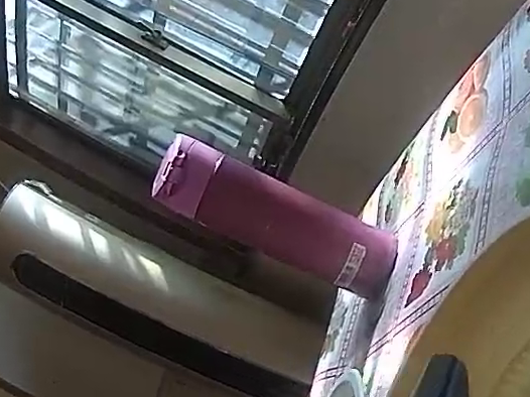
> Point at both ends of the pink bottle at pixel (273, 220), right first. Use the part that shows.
(389, 276) and (160, 162)
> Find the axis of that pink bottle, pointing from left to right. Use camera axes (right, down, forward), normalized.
x=0.90, y=0.44, z=0.01
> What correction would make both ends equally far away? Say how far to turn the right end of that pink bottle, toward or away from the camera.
turn it toward the camera by 2°
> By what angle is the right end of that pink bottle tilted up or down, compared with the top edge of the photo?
down by 26°
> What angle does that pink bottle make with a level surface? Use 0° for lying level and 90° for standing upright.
89°
